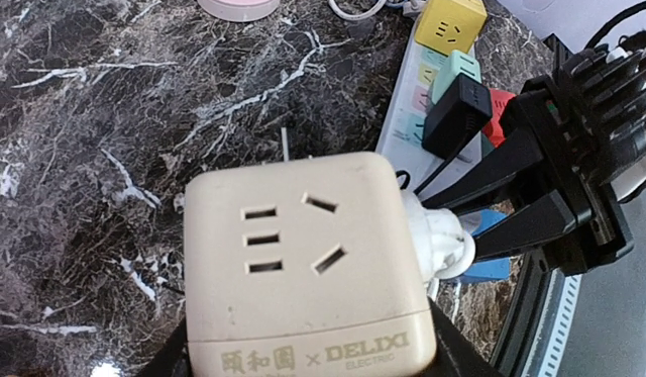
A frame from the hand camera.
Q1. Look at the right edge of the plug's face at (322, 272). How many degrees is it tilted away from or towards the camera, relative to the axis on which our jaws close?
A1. 2 degrees away

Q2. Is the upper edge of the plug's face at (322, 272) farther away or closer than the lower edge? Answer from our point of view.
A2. farther away

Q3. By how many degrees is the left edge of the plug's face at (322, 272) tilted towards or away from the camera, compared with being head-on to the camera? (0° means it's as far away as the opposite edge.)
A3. 2 degrees towards

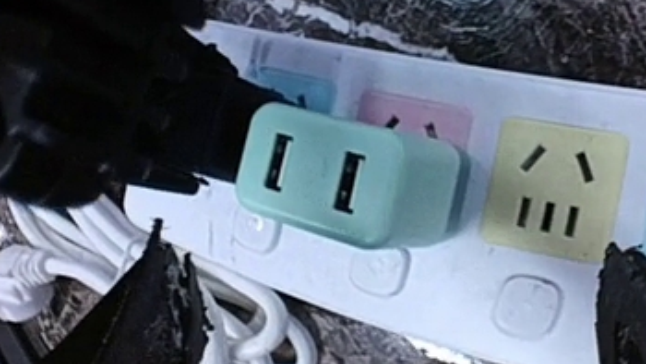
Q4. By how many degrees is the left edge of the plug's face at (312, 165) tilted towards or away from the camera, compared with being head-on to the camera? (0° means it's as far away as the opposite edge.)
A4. 30 degrees away

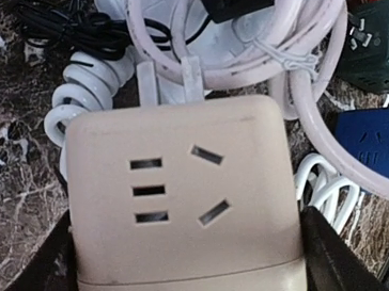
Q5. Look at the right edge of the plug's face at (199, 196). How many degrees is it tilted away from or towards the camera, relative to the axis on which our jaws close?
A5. 4 degrees away

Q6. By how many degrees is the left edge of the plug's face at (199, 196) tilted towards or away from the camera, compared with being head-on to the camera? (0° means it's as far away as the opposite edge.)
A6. 4 degrees towards

